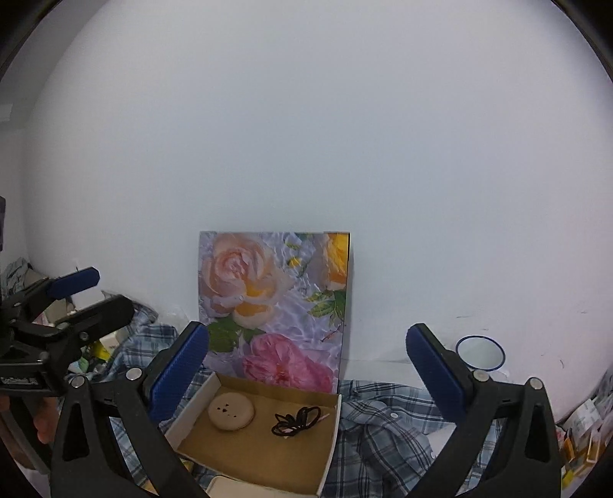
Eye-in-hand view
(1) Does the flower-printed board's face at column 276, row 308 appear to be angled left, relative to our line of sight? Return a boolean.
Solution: True
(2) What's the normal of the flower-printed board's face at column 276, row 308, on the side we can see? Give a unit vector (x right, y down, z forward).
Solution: [-0.28, -0.04, -0.96]
